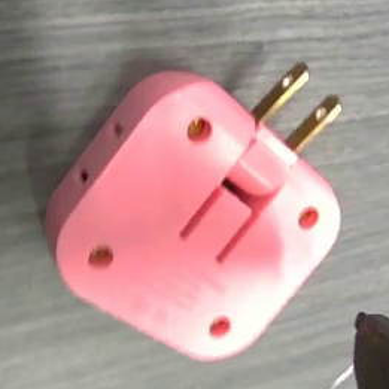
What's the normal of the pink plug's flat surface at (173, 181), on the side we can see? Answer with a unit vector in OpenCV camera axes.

[0.30, 0.35, -0.88]

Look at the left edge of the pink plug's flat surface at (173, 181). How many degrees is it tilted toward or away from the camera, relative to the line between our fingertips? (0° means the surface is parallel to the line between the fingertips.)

16 degrees toward

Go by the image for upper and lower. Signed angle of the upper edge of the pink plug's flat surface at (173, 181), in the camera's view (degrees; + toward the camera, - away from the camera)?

20

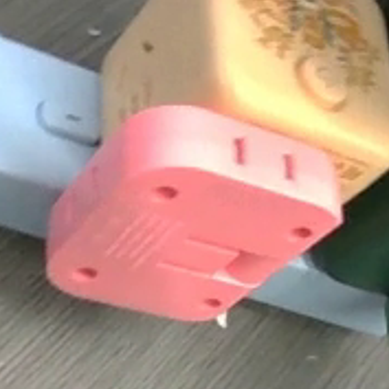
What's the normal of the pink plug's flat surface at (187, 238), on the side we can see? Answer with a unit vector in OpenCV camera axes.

[0.06, 0.80, -0.60]

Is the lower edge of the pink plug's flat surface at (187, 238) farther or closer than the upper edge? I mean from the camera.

Farther

